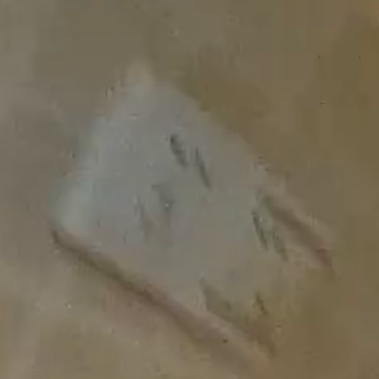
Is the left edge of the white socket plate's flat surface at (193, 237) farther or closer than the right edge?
closer
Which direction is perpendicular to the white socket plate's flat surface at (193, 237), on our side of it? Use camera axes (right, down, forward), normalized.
[0.69, 0.37, -0.62]
